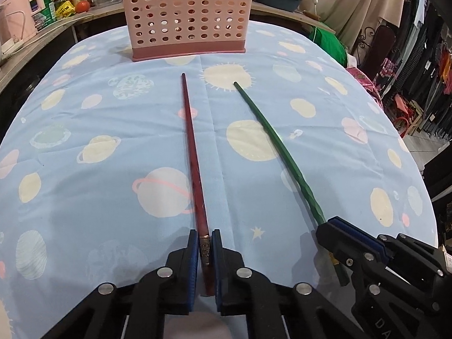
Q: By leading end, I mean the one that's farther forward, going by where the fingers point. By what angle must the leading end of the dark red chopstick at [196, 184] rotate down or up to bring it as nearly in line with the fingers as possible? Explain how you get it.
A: Ends: upper [183, 73]; lower [211, 295]
Axis, lower to upper (right, down, forward): [-0.19, -0.84, 0.51]
Fingers: [-0.12, -0.19, 0.97]
Result: turn it 47° down
